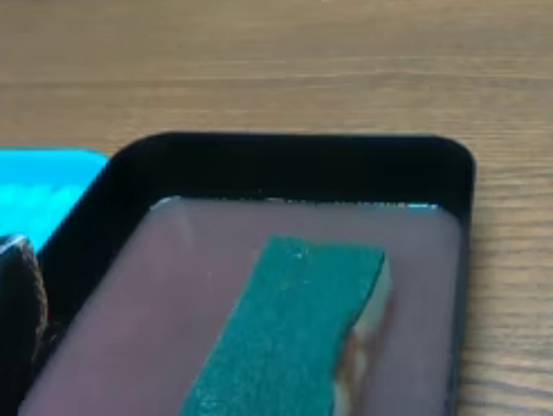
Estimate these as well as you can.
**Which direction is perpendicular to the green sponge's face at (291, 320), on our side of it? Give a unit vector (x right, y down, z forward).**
(-0.17, -0.77, -0.62)

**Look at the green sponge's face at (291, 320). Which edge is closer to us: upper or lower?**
the lower edge

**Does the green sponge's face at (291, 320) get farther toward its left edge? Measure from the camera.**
yep

